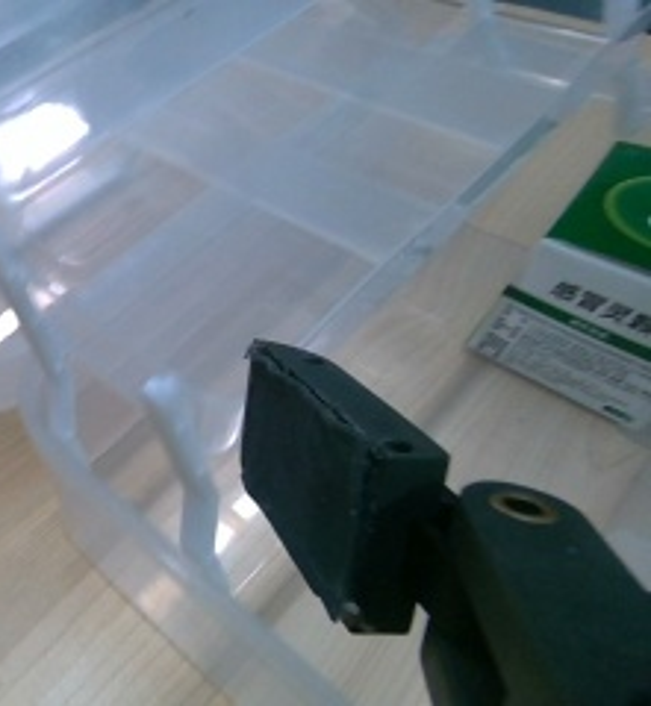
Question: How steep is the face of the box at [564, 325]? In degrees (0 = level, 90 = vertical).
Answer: 90°

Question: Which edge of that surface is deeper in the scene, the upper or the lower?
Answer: Lower

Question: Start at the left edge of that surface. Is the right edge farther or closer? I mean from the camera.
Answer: Closer

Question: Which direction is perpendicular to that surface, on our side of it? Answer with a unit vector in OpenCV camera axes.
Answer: [-0.49, 0.61, -0.62]

